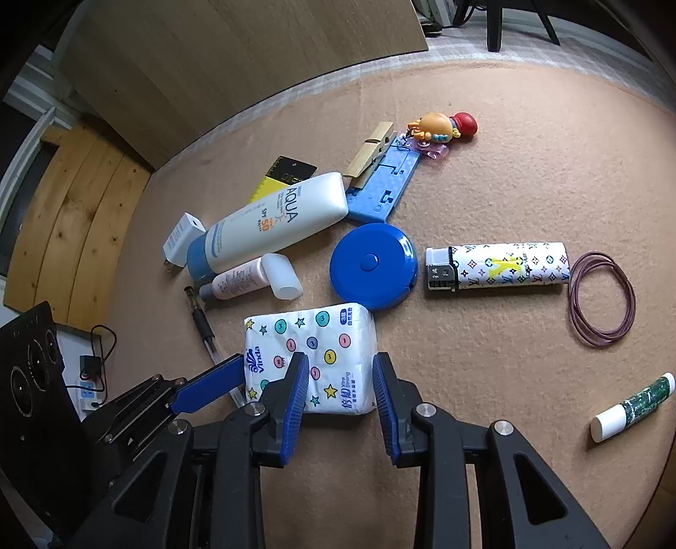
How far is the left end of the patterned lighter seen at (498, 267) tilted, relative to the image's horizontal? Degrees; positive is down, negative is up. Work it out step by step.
Ends: left (424, 270); right (570, 264)
Result: 3

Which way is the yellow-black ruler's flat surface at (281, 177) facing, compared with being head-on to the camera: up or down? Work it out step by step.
Normal (right, down, forward): [-0.37, -0.25, -0.89]
Result: up

